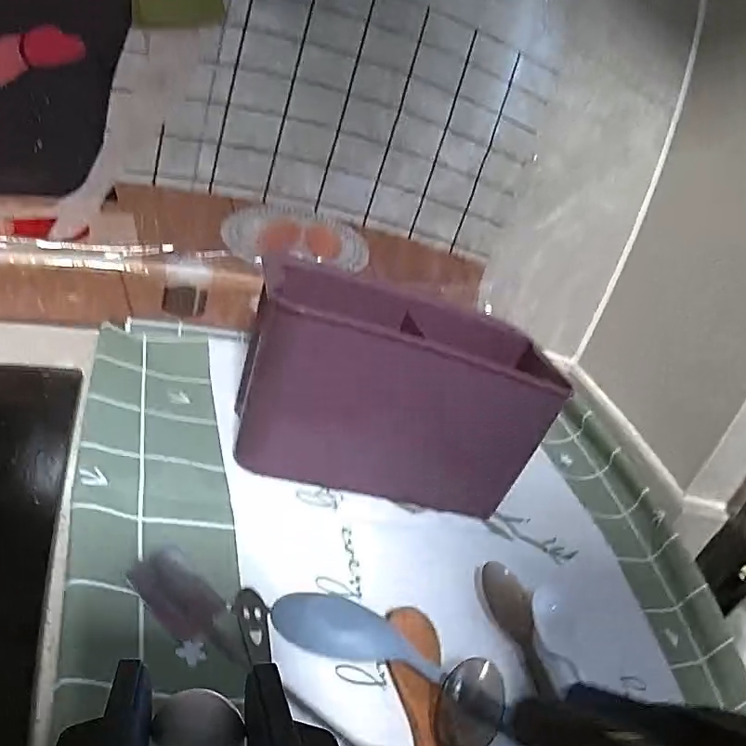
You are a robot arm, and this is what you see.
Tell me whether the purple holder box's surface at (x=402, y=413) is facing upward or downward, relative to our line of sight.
Downward.
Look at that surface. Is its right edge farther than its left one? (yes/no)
Yes.
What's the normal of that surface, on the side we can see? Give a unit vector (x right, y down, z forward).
x=0.19, y=0.51, z=-0.84
